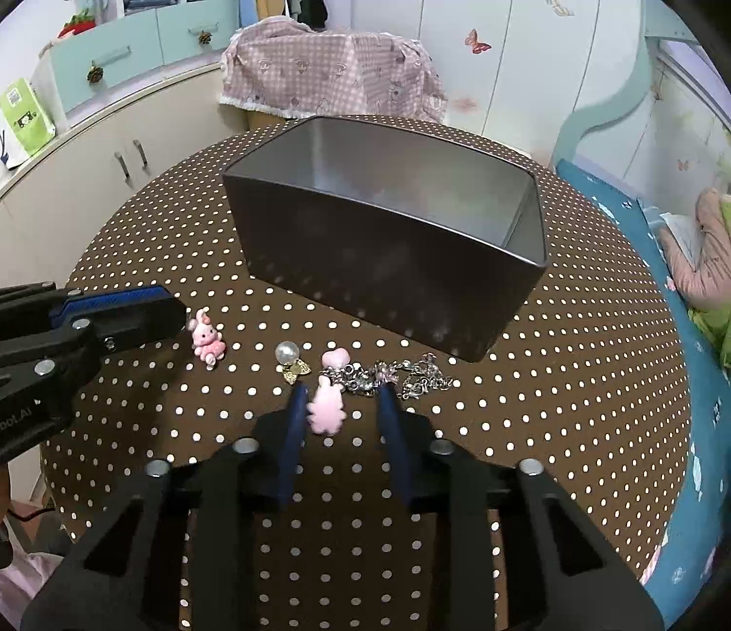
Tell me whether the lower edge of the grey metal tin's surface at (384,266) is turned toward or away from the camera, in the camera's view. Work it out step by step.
Normal (right, down, forward): (-0.39, 0.73, -0.56)
Result: away

